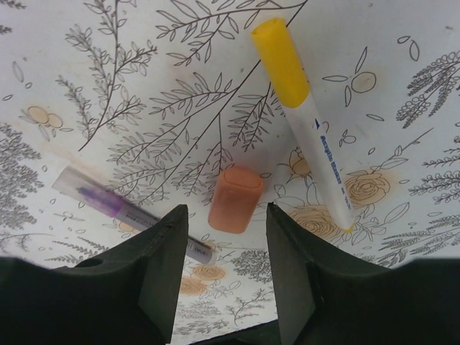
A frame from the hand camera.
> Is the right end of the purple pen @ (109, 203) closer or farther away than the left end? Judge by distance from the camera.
farther away
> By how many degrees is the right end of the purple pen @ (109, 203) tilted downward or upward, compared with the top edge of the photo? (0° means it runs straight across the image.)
28 degrees down
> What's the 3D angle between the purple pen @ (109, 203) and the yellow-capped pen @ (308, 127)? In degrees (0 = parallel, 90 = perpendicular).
20 degrees
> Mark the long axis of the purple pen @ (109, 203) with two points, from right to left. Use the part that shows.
(155, 227) and (58, 176)
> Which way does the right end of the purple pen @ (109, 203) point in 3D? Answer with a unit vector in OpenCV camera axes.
(0.73, 0.53, 0.43)
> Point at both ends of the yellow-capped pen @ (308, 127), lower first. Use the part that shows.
(348, 231) and (266, 20)
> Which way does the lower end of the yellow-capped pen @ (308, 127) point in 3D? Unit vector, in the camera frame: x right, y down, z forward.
(0.46, 0.67, 0.58)
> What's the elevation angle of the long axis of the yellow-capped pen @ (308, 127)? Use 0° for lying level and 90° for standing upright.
1 degree
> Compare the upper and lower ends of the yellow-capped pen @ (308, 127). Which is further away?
lower
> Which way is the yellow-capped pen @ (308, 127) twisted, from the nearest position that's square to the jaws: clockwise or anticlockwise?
anticlockwise
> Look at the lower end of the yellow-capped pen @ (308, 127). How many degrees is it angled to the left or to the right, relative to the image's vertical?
21 degrees right
